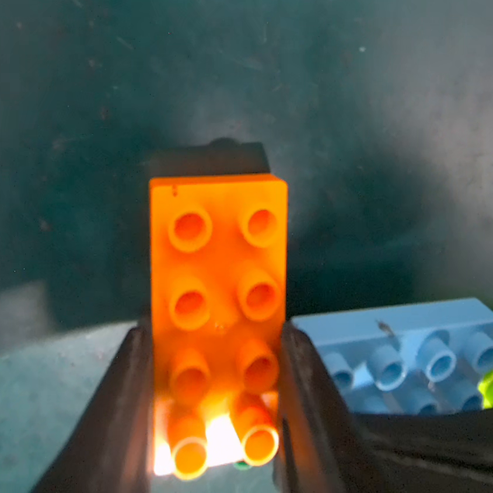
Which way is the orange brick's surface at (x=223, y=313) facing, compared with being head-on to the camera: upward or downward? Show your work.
Normal (right, down, forward): (0.24, 0.32, -0.92)
Result: down
